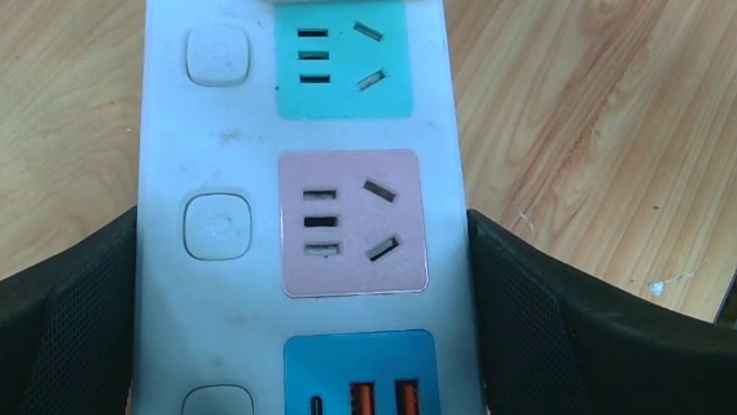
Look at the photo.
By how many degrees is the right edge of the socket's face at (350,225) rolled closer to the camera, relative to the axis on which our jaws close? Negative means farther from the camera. -5
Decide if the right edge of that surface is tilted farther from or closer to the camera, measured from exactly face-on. farther
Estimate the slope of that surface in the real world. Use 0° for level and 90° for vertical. 1°
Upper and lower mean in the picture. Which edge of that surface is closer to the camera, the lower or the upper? lower
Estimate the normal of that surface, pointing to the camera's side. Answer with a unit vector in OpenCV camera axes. (0.17, -0.18, -0.97)
